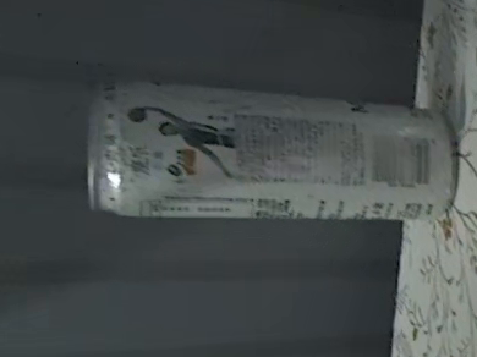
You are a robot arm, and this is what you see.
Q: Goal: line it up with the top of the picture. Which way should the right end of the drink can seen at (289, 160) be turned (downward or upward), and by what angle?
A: turn it up by 3°
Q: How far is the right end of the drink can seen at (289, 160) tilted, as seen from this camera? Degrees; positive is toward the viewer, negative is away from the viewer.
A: -7
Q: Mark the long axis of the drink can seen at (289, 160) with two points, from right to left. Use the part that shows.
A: (455, 170) and (86, 148)
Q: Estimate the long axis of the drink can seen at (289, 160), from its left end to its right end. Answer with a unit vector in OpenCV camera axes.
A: (1.00, 0.02, 0.08)
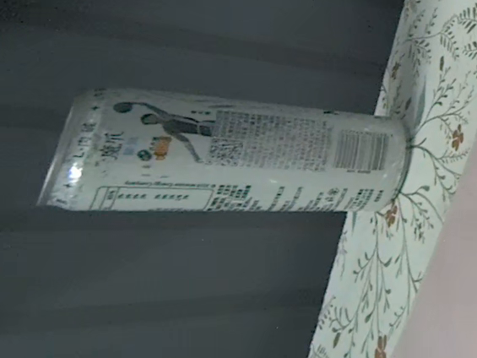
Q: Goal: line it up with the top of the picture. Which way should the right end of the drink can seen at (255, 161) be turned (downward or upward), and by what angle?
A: turn it up by 4°
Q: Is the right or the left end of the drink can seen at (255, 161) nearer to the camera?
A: left
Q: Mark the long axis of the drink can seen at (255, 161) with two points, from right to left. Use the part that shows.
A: (406, 172) and (54, 146)
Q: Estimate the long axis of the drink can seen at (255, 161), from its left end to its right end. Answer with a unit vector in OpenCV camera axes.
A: (0.97, 0.16, 0.16)
